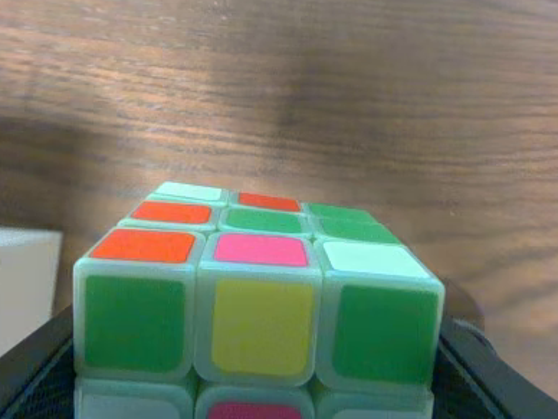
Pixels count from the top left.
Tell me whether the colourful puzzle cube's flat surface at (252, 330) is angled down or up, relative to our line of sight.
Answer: down
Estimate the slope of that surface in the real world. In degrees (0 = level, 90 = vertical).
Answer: 14°
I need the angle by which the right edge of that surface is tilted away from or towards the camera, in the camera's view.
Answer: 2° away from the camera
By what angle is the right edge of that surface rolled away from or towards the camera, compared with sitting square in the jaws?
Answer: 2° away from the camera
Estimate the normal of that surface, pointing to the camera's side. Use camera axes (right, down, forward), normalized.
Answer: [0.09, 0.22, -0.97]
